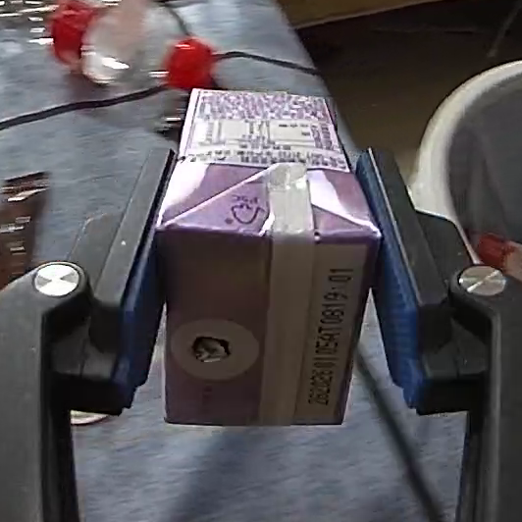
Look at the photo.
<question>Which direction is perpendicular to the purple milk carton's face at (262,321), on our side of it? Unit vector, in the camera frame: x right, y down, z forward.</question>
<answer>x=0.01, y=0.53, z=-0.85</answer>
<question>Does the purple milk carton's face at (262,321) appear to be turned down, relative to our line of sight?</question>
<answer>Yes</answer>
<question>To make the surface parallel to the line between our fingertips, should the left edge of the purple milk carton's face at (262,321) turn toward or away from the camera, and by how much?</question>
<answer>0°</answer>
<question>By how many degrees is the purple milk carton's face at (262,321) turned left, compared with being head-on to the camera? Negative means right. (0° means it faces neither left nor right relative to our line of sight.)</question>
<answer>-1</answer>
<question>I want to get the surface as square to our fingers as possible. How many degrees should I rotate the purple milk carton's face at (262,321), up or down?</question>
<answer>Turn it down by 7°</answer>
